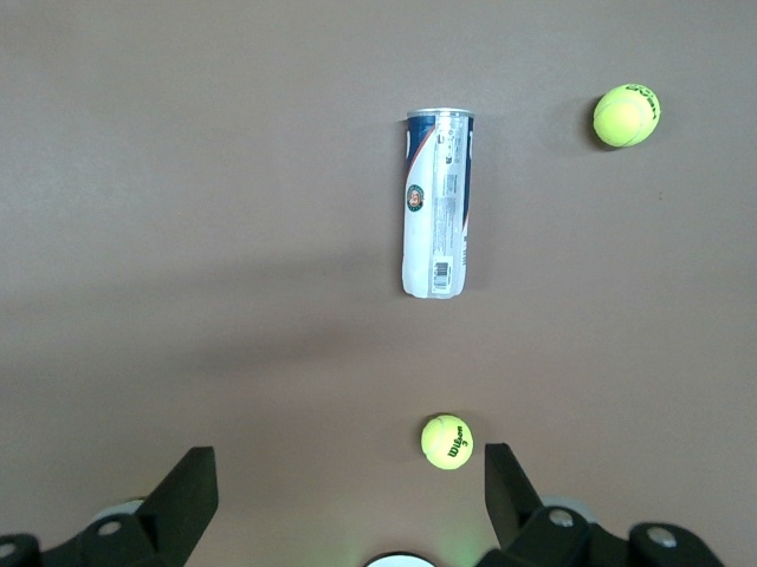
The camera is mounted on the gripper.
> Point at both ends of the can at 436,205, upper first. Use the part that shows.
438,108 and 434,297
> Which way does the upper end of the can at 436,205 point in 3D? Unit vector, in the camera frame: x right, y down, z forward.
(0.00, -0.98, -0.21)
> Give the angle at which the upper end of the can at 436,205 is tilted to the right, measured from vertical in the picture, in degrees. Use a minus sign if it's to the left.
1
